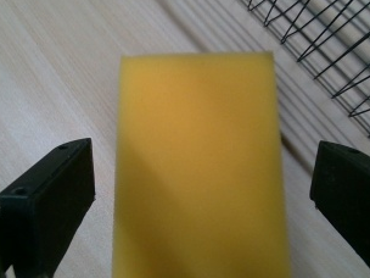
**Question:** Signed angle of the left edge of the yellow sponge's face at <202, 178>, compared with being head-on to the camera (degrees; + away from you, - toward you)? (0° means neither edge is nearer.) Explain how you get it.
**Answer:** Normal (right, down, forward): x=0.00, y=-0.14, z=-0.99
Result: -4

